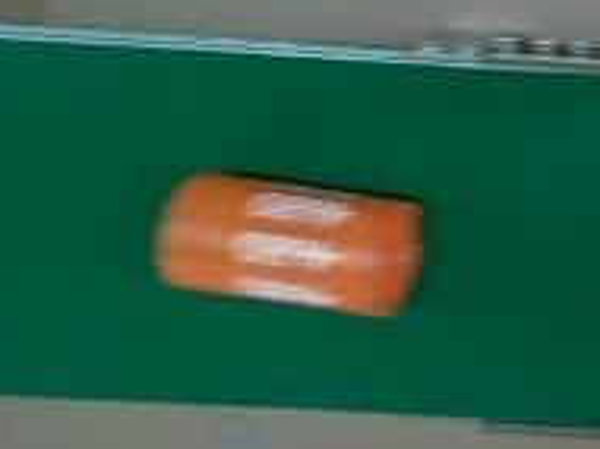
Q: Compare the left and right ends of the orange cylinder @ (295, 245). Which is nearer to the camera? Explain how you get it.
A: Ends: right (420, 264); left (159, 225)
Axis, left to right (right, down, forward): x=0.90, y=0.17, z=-0.41
Result: Right.
